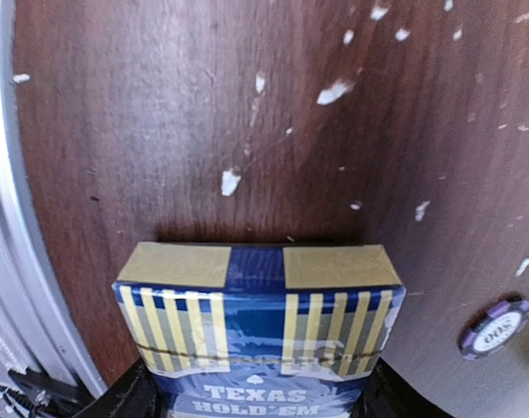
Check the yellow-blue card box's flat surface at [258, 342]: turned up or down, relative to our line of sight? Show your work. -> Normal (right, down, forward): (-0.01, 0.38, -0.92)
Result: down
